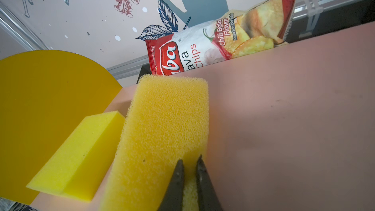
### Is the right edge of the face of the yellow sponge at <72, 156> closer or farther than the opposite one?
Closer

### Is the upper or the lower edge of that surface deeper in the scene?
Upper

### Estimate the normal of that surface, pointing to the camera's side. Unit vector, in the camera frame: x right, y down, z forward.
x=-0.40, y=-0.65, z=-0.65

